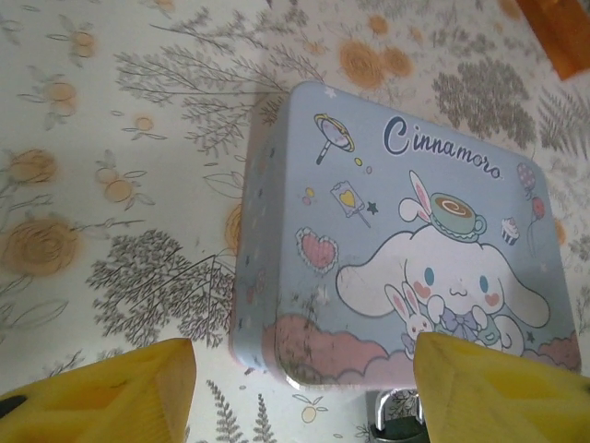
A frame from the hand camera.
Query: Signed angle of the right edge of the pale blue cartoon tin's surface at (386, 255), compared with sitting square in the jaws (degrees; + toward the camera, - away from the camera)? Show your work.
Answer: Normal (right, down, forward): [0.41, -0.27, -0.87]
Line between the fingertips: [1.00, -0.02, -0.02]
Result: -25
